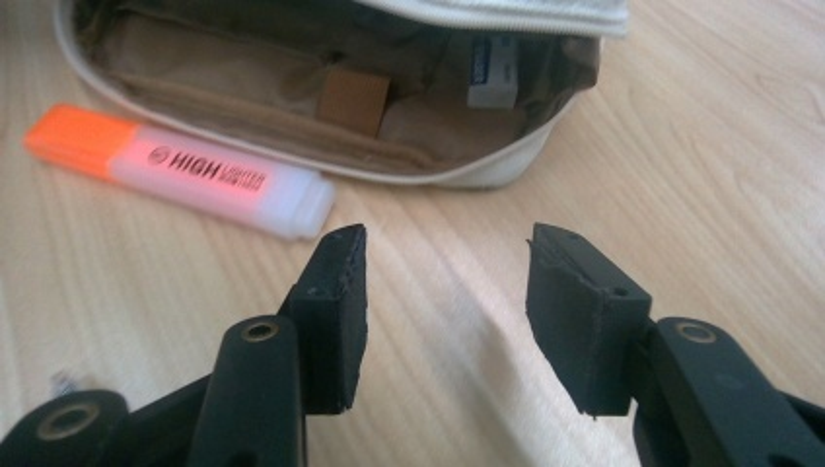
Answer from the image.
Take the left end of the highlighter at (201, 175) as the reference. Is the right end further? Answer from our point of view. No
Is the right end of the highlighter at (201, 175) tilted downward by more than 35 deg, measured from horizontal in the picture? No
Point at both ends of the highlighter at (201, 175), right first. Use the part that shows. (328, 213) and (30, 123)
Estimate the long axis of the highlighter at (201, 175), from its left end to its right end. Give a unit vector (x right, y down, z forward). [0.95, 0.28, -0.16]
